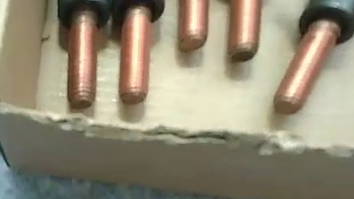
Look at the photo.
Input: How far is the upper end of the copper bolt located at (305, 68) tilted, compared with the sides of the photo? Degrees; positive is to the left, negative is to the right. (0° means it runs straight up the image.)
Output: -26
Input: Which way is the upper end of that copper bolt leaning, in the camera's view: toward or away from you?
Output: Away.
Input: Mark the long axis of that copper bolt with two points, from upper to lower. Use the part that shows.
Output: (328, 20) and (283, 114)
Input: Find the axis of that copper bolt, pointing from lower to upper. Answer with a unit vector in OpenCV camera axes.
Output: [0.40, -0.82, 0.41]
